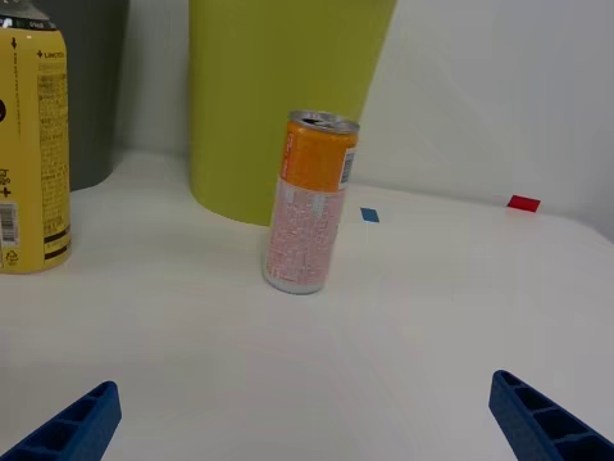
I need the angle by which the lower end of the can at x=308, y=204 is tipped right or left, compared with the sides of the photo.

Left by 10 degrees.

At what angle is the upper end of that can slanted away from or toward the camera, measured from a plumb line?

Toward by 1 degree.

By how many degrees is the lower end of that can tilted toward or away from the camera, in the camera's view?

Away by 23 degrees.

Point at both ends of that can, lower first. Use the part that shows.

x=292, y=293 and x=325, y=112

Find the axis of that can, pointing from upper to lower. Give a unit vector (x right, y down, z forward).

[-0.17, 0.89, 0.43]

